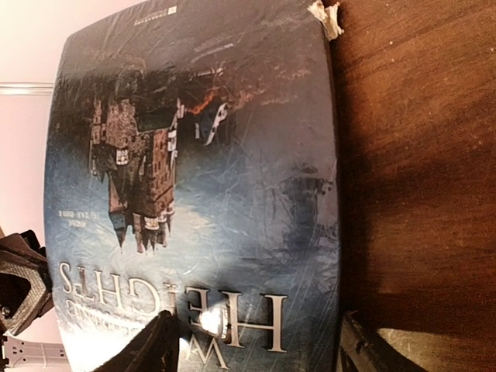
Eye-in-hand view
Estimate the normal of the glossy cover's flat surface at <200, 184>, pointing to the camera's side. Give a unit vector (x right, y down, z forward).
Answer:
x=-0.23, y=-0.05, z=-0.97
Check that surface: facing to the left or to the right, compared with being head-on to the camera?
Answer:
Left.
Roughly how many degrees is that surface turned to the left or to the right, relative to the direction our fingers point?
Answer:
Left by 13°.
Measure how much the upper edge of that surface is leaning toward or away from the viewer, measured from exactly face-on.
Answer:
Away by 4°.
